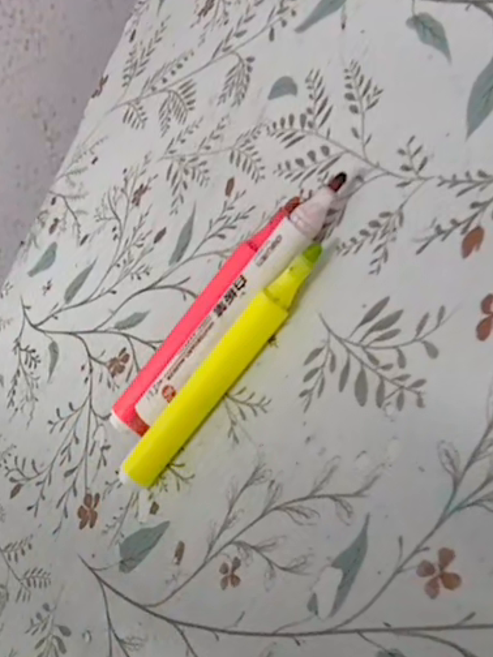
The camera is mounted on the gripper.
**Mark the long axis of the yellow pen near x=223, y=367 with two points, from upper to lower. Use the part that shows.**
x=320, y=247 and x=131, y=482

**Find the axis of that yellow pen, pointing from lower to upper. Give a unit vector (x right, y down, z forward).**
(0.64, -0.76, -0.13)

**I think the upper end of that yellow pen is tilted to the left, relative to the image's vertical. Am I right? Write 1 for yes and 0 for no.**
0

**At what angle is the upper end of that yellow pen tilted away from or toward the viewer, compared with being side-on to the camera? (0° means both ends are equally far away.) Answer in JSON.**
{"direction": "toward", "degrees": 11}

